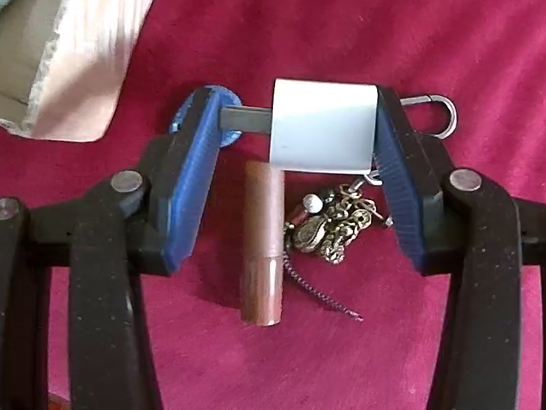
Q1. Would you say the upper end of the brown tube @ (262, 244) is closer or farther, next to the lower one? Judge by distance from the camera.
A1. Closer

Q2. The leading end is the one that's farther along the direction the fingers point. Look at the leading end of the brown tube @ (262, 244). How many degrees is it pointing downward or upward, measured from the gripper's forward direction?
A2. Up by 54 degrees

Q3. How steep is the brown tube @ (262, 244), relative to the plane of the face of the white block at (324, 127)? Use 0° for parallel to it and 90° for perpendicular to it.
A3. 12 degrees

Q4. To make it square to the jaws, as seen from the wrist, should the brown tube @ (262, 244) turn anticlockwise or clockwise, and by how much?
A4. 0 degrees

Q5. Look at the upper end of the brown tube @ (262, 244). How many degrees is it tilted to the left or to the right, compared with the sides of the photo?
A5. 0 degrees

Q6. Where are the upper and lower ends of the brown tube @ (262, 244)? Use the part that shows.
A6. (262, 161) and (262, 326)

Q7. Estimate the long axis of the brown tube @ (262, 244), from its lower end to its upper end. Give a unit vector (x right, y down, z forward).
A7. (0.01, -0.99, -0.15)

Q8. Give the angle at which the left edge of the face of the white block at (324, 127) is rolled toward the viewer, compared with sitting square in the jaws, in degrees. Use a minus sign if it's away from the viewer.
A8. -2

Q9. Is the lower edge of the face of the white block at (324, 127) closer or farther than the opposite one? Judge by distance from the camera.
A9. Farther

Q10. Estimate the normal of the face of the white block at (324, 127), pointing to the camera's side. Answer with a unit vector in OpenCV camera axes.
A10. (-0.09, 0.36, -0.93)

